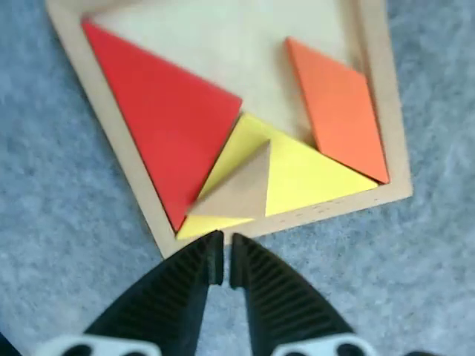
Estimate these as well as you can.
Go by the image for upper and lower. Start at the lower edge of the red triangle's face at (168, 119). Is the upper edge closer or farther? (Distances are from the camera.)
closer
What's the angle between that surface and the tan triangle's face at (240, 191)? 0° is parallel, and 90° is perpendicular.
3 degrees
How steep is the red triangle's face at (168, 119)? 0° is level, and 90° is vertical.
1 degree
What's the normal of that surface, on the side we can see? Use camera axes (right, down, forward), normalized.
[-0.04, 0.34, -0.94]
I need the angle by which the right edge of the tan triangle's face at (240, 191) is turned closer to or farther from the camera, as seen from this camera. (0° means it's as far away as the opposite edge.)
0 degrees
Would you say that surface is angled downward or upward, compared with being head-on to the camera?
downward
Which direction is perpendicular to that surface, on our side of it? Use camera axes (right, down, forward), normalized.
[-0.01, 0.37, -0.93]
